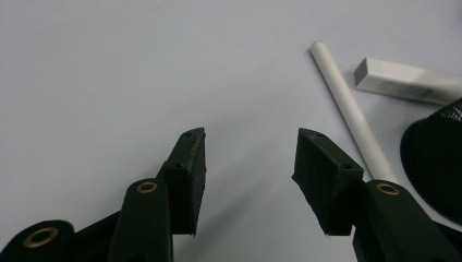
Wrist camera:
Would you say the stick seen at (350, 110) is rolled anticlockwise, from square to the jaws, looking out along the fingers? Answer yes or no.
yes

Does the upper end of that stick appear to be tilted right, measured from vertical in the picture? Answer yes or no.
no

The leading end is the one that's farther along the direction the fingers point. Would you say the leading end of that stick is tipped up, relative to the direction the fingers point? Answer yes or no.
yes

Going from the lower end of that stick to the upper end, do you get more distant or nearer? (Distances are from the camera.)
more distant

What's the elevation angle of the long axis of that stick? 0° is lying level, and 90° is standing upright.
0°

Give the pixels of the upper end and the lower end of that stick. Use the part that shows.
(315, 41) and (388, 186)

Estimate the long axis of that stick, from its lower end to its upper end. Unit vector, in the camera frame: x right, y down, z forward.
x=-0.23, y=-0.88, z=0.41

